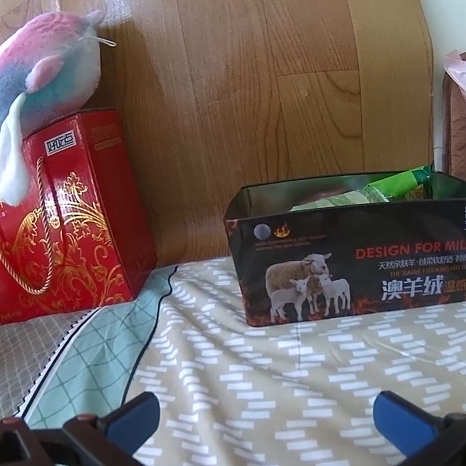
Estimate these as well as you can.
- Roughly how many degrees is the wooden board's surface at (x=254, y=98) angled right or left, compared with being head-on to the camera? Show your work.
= Normal (right, down, forward): [-0.10, 0.41, -0.91]
Result: 3 degrees left
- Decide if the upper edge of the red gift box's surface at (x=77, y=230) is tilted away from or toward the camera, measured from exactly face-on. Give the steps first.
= Normal (right, down, forward): [-0.03, 0.34, -0.94]
Result: toward
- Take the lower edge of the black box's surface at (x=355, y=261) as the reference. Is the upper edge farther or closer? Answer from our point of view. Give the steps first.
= Normal (right, down, forward): [-0.11, 0.31, -0.94]
Result: closer
